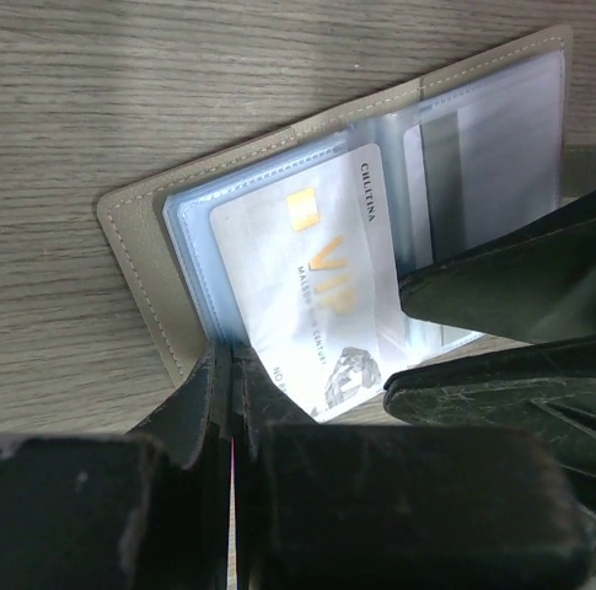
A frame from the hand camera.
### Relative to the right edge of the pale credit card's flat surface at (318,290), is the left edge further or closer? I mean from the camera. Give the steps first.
Normal (right, down, forward): (0.47, 0.32, -0.82)
Result: Closer

